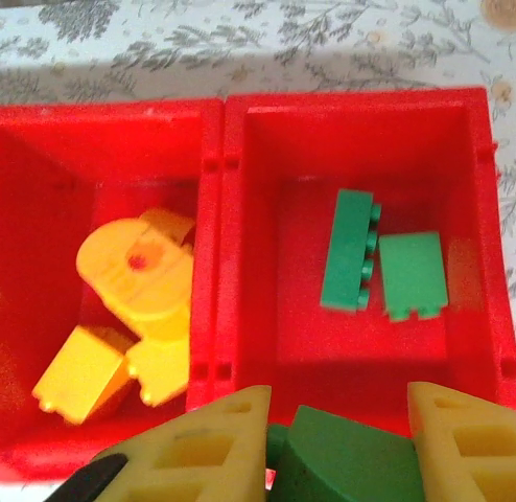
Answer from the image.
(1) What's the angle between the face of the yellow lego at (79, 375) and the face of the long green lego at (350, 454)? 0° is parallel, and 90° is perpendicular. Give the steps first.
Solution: Normal (right, down, forward): [-0.22, -0.20, -0.95]
Other normal: [0.12, -0.98, -0.16]
Result: 71 deg
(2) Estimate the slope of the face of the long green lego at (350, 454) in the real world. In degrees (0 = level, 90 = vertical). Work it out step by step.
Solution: Normal (right, down, forward): [0.12, -0.98, -0.16]
Up: [-0.23, -0.22, -0.95]
Result: 70 deg
